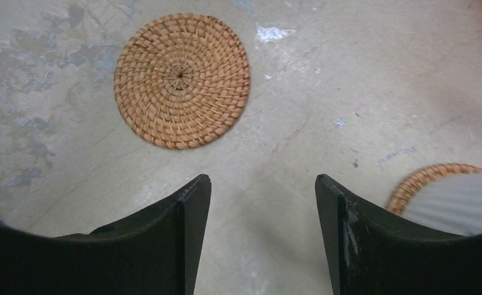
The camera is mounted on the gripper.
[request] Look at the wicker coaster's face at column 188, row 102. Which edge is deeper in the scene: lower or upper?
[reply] Upper.
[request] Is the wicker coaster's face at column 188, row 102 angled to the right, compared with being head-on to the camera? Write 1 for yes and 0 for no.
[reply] 0
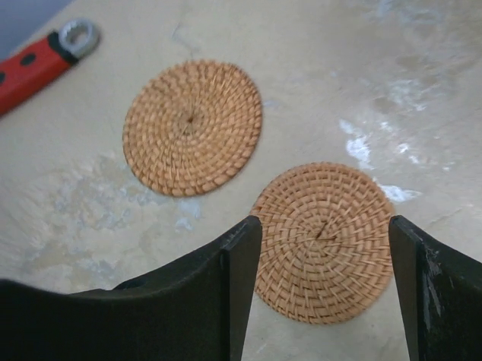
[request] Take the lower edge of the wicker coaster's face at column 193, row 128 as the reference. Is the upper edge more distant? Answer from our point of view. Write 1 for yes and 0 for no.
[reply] 1
